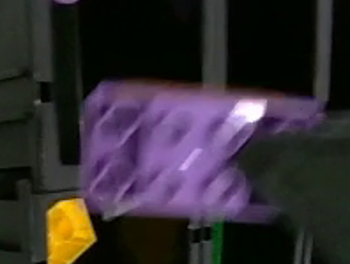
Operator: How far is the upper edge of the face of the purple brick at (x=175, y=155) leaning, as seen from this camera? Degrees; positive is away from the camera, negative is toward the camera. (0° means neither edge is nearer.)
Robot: -8
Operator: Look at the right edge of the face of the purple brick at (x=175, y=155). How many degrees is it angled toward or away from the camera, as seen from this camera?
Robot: 3° away.
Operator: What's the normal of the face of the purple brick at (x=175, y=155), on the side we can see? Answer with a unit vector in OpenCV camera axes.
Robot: (0.05, 0.11, -0.99)
